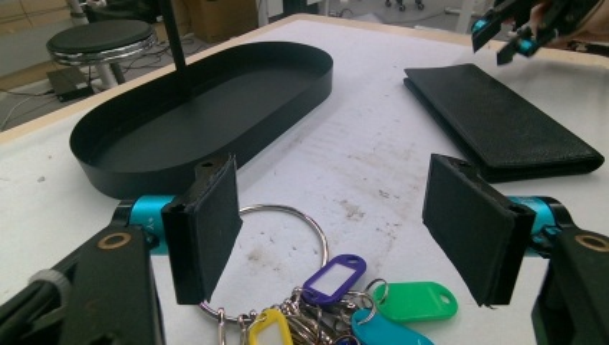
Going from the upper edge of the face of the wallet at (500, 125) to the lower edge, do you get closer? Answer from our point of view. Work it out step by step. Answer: Normal (right, down, forward): (-0.03, -0.76, -0.65)
Result: Yes.
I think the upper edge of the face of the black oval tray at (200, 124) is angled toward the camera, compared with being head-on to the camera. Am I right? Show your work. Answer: Normal (right, down, forward): (-0.01, -0.75, -0.66)
Result: No.
